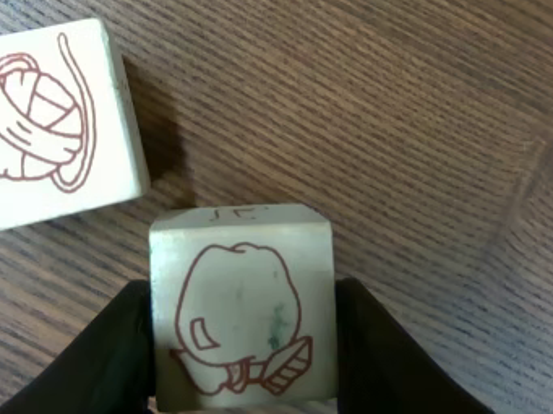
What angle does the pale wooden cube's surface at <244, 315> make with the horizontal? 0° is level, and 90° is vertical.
3°
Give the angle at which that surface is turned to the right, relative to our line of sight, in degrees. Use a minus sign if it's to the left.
5
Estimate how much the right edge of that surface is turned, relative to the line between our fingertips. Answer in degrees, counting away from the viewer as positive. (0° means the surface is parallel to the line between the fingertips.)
5
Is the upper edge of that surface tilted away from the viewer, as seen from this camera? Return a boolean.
False
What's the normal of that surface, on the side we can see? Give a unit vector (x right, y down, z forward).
x=0.14, y=0.13, z=-0.98
